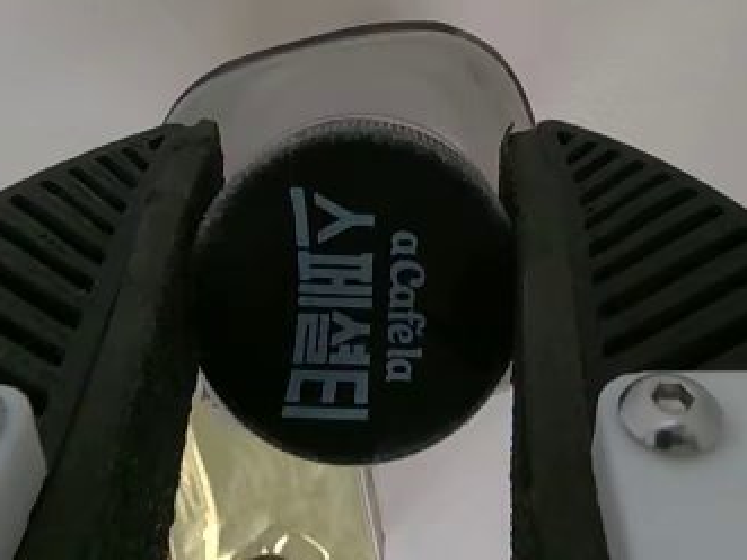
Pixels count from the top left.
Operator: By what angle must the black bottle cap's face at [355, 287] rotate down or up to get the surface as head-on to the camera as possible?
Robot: Turn it 17 degrees up
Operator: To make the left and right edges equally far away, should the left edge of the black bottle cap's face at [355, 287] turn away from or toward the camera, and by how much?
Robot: Turn it 2 degrees toward the camera
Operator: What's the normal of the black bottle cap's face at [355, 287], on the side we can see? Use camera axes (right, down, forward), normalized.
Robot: [-0.01, 0.29, -0.96]
